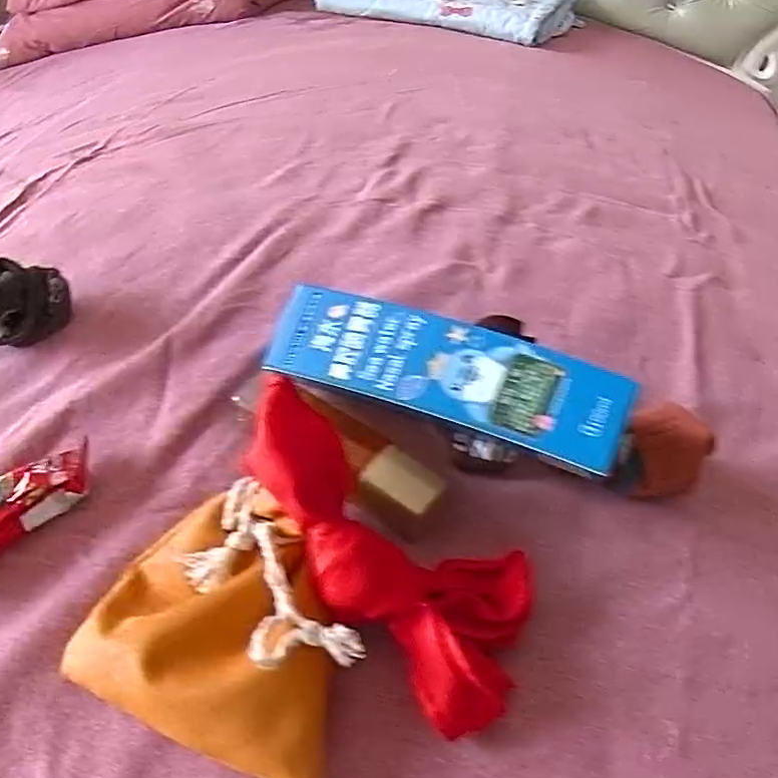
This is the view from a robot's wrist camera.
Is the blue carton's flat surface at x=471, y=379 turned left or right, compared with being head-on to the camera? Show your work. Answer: Normal (right, down, forward): x=-0.27, y=-0.26, z=-0.93
Result: Left.
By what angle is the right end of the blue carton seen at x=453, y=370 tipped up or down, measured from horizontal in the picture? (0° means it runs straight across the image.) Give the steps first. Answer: Ends: right x=627, y=436; left x=275, y=319
Result: 18° down.
